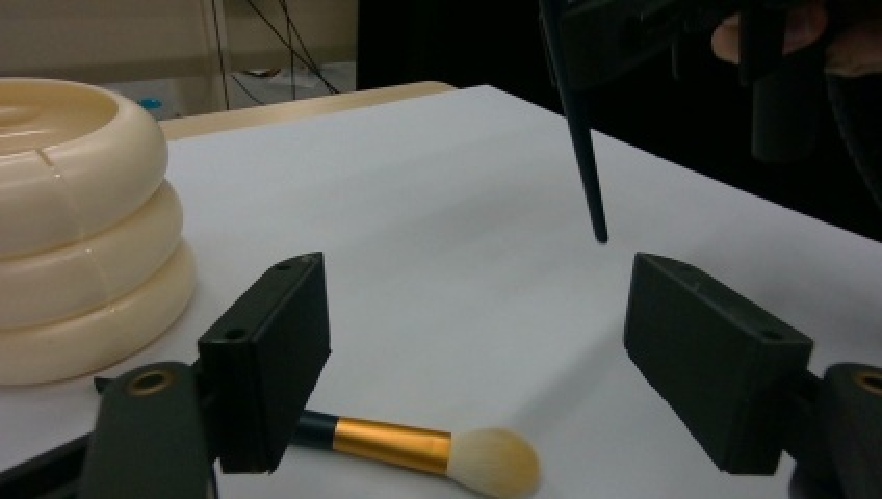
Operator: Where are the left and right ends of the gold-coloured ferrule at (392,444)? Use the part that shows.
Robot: (335,433) and (449,455)
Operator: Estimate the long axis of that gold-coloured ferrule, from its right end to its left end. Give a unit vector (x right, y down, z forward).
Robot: [-0.98, -0.18, 0.03]
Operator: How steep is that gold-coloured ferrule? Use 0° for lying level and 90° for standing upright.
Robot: 0 degrees
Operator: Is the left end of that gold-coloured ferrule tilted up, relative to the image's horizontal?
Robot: yes
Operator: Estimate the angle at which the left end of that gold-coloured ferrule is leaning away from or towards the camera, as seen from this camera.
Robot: 3 degrees away from the camera
